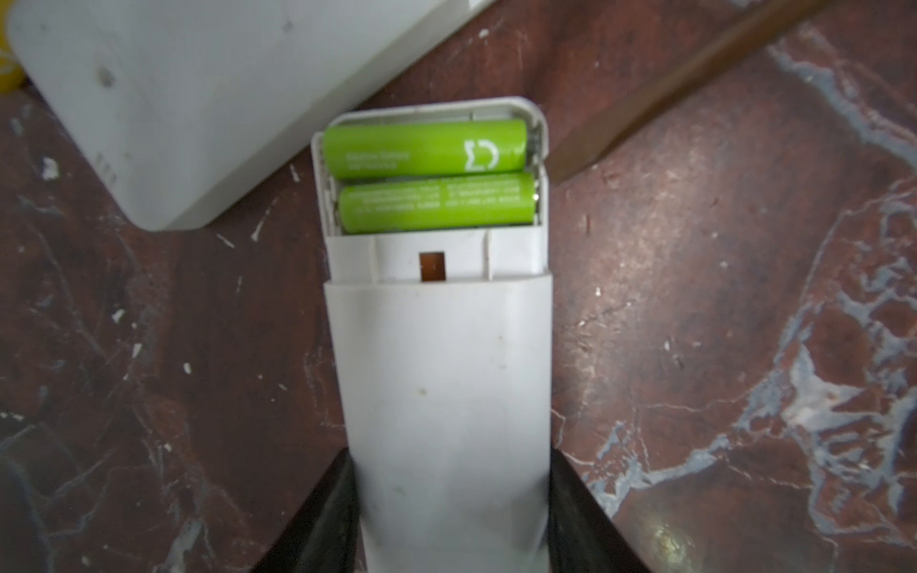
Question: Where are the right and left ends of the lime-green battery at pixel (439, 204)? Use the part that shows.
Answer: (537, 197) and (338, 212)

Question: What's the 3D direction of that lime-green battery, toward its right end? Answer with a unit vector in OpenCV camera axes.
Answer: [1.00, -0.05, -0.09]

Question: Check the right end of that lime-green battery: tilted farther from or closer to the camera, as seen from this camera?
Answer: Closer to the camera

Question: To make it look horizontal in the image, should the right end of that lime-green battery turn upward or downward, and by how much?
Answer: Turn it 4 degrees downward

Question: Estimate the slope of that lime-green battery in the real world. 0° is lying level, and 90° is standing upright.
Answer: 1 degree

